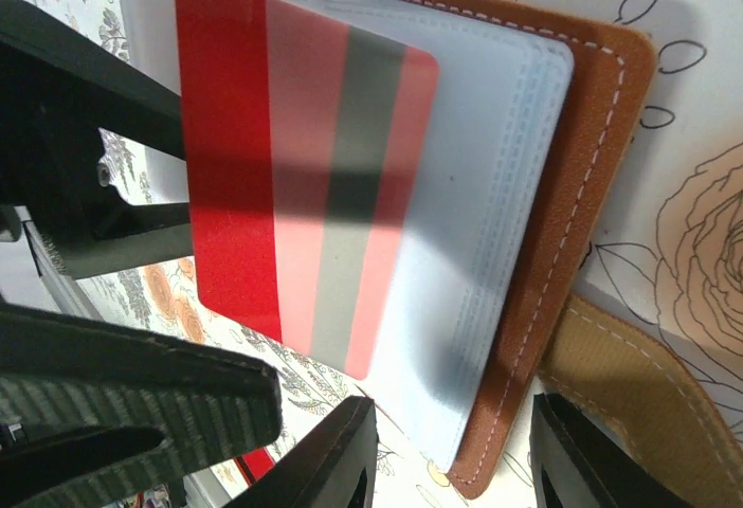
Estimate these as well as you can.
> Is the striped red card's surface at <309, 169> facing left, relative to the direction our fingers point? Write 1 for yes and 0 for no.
1
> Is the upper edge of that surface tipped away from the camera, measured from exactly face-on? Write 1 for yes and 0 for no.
0
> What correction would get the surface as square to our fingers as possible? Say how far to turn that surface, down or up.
Turn it 1 degree up
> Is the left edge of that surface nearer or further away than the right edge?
Further away
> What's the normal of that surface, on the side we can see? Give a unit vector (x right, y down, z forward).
x=-0.53, y=0.41, z=-0.74
